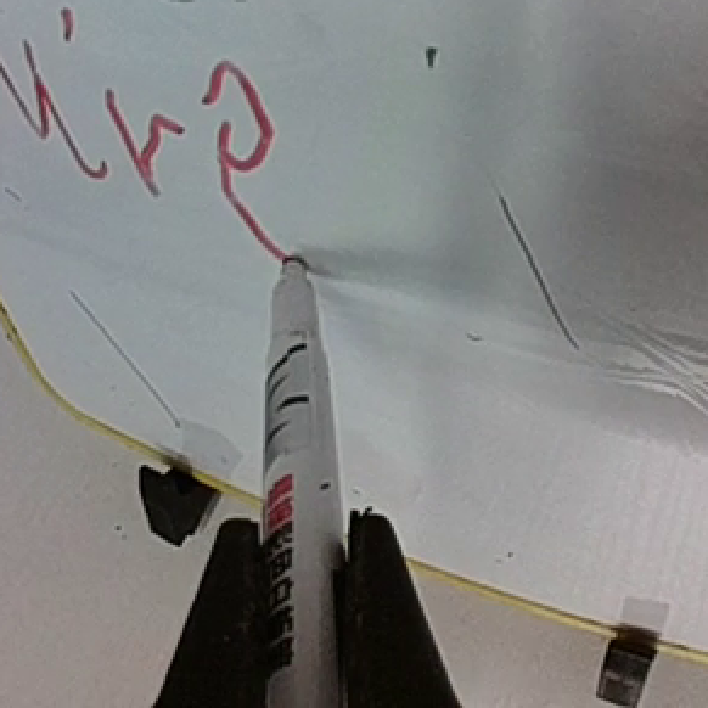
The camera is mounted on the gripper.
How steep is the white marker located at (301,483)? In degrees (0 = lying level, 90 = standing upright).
37°

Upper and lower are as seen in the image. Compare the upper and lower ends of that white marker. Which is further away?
upper

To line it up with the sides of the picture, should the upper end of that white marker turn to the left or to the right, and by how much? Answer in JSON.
{"turn": "right", "degrees": 1}

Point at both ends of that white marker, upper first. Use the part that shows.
(299,258) and (304,707)

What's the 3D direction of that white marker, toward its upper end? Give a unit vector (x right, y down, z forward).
x=-0.06, y=-0.56, z=0.82

